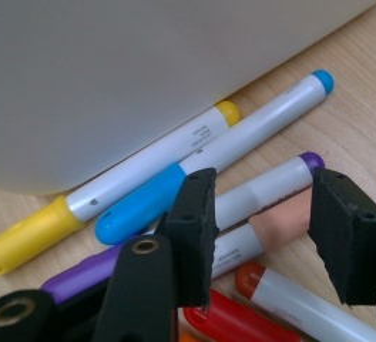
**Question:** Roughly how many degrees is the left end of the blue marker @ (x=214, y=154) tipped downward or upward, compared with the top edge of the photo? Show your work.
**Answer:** Ends: left (x=95, y=235); right (x=331, y=76)
Result: 34° downward

